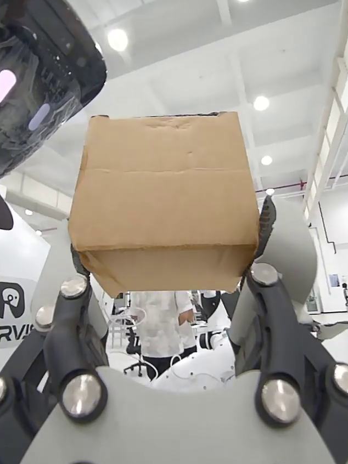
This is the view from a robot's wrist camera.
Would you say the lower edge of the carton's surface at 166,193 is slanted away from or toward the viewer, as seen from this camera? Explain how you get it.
Normal (right, down, forward): x=-0.05, y=-0.39, z=-0.92
Result: toward
